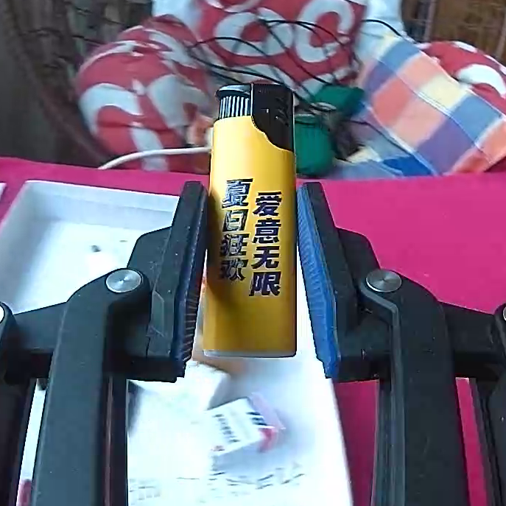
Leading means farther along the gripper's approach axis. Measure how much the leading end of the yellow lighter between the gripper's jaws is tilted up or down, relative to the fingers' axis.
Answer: 48° up
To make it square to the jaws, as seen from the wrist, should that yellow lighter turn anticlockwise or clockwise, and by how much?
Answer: turn it 1° anticlockwise
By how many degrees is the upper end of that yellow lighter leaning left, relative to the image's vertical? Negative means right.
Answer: -1
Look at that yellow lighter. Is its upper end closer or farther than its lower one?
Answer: farther
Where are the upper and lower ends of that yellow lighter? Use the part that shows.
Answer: column 253, row 82 and column 250, row 357
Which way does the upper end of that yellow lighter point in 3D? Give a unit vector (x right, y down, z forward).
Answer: [0.01, -0.99, 0.10]
